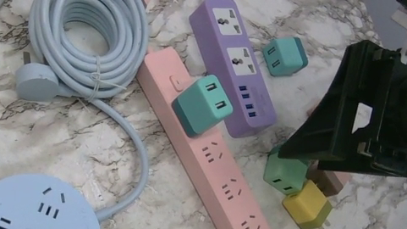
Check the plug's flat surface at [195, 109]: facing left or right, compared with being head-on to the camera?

Left.

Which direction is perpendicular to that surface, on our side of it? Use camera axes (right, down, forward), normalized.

(-0.65, 0.26, -0.71)

